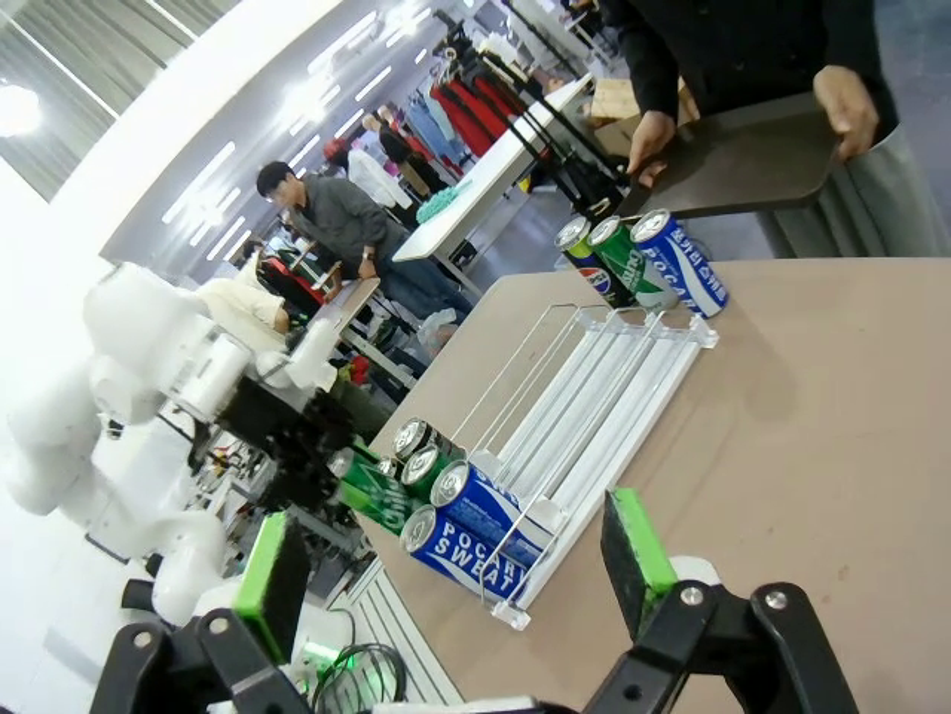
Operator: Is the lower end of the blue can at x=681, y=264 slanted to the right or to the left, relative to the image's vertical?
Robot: right
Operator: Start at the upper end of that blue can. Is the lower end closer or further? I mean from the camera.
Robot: further
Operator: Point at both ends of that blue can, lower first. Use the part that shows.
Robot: x=718, y=311 and x=642, y=217
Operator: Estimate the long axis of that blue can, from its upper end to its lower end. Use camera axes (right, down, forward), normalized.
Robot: (0.72, 0.60, 0.34)
